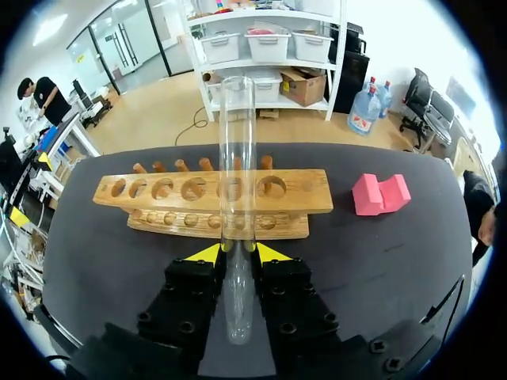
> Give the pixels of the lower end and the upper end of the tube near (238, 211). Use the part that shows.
(241, 344) and (238, 77)
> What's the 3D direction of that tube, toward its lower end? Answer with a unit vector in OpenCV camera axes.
[0.01, 1.00, -0.05]
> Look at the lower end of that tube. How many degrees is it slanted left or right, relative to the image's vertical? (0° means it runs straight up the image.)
right by 1 degree
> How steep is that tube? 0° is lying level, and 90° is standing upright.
26 degrees
